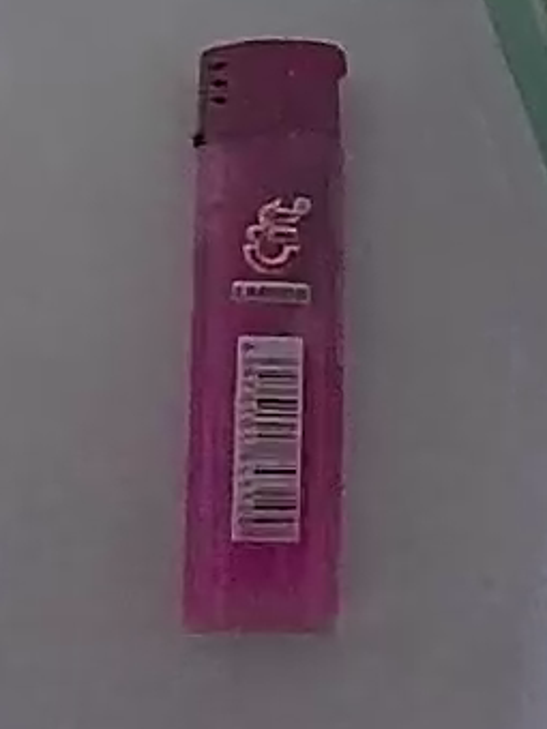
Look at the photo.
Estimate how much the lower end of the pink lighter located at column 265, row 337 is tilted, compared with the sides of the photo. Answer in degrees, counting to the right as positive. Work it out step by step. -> Ends: lower column 259, row 632; upper column 269, row 39
Result: -1
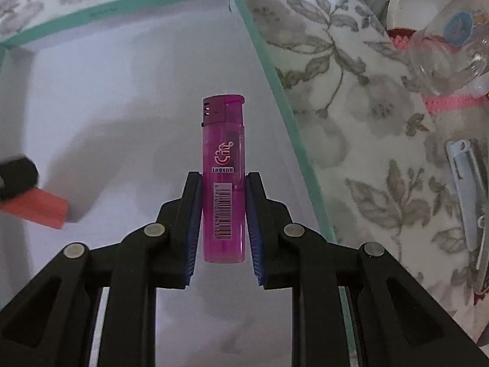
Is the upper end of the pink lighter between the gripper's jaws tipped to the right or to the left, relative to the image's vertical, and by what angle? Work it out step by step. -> Ends: upper column 223, row 94; lower column 223, row 263
Result: 0°
